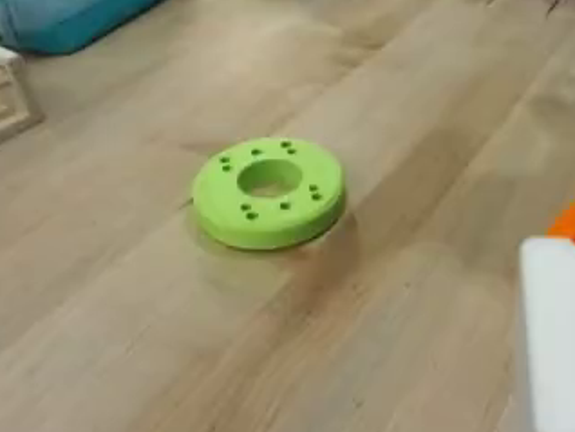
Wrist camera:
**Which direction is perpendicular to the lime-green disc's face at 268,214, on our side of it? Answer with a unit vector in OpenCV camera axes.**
x=-0.11, y=-0.73, z=-0.67

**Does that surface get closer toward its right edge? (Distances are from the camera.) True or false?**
True

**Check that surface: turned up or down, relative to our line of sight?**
Up

